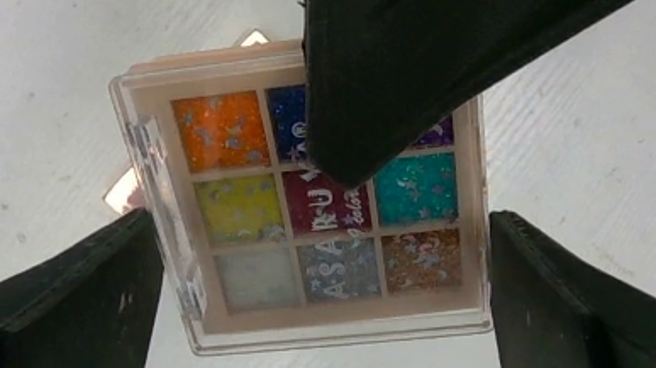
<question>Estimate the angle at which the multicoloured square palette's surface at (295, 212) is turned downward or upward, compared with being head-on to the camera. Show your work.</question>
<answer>Normal (right, down, forward): x=-0.02, y=0.42, z=-0.91
Result: 28° down</answer>
